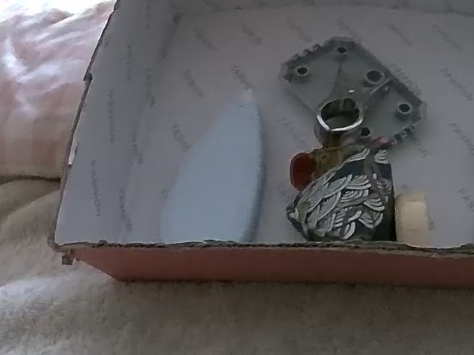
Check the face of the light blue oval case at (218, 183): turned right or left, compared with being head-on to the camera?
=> Left.
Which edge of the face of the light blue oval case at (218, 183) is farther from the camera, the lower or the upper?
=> The upper edge.
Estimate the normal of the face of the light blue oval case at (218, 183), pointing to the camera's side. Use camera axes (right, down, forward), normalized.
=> (-0.26, -0.55, -0.79)
